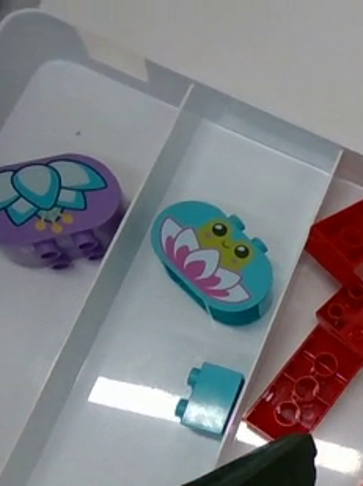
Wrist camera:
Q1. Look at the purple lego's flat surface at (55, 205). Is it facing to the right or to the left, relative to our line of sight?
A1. To the left.

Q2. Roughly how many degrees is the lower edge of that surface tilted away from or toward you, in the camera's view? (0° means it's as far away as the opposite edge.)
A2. 22° toward me.

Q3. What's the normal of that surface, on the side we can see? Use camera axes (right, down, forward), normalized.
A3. x=-0.11, y=-0.33, z=-0.94

